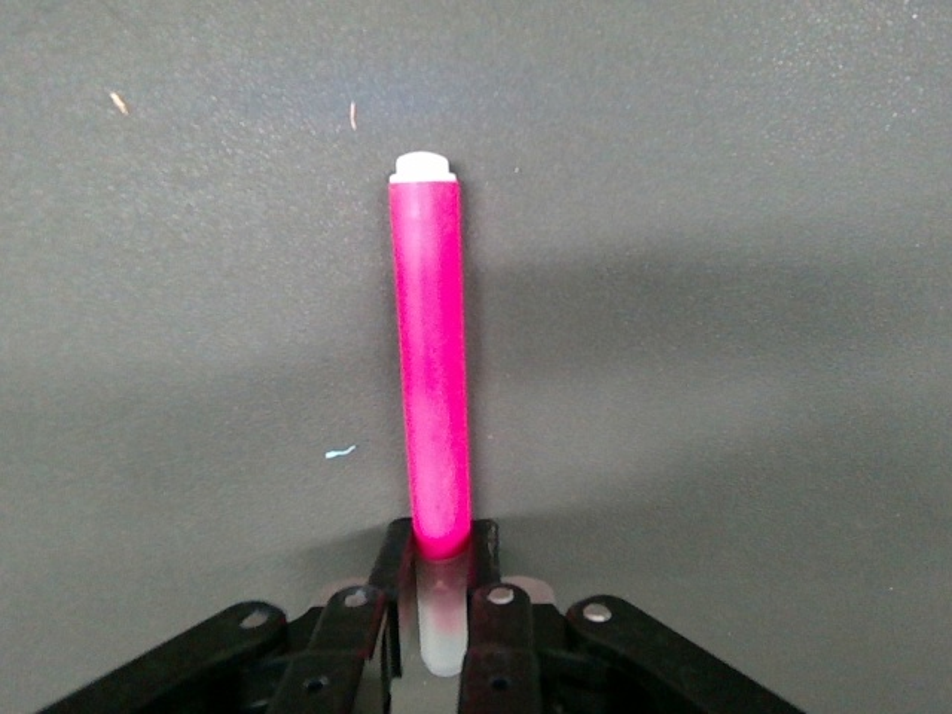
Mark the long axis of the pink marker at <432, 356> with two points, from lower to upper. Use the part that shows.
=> <444, 559> and <420, 152>
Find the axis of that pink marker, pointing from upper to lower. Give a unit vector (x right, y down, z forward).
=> (0.04, 0.97, 0.24)
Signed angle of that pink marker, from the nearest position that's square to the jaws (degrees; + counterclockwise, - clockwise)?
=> 1
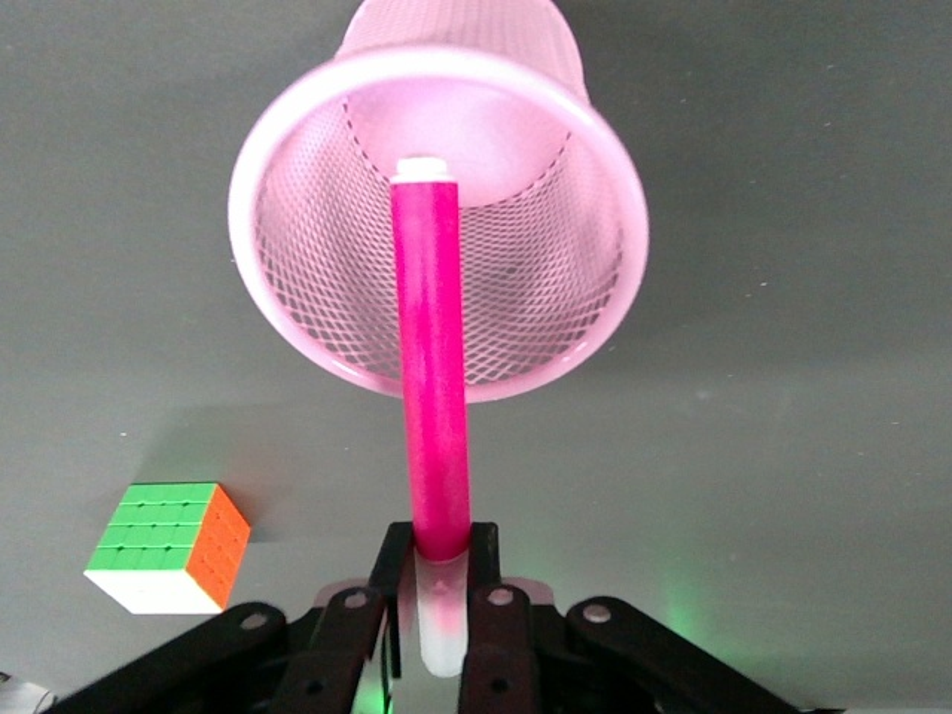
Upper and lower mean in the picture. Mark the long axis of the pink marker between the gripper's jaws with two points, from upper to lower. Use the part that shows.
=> <422, 158> and <443, 561>
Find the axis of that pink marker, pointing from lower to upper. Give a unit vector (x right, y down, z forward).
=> (-0.02, -0.94, -0.34)
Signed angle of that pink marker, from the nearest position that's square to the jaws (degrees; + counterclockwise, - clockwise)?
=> 0
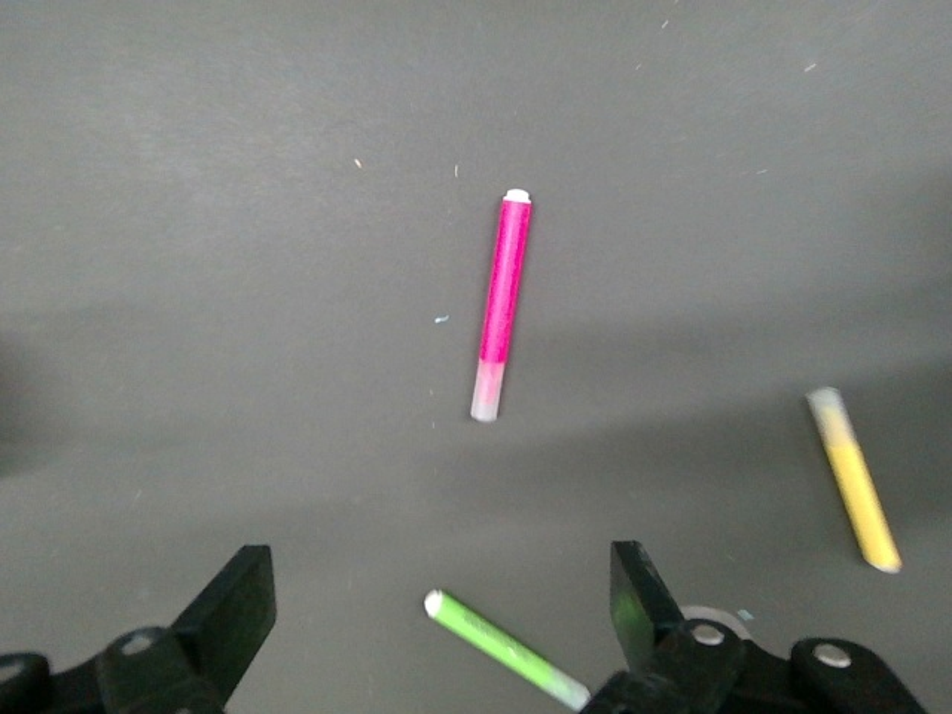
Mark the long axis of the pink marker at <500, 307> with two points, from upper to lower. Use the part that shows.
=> <519, 189> and <482, 421>
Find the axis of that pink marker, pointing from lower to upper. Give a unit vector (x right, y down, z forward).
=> (0.15, -0.97, -0.20)
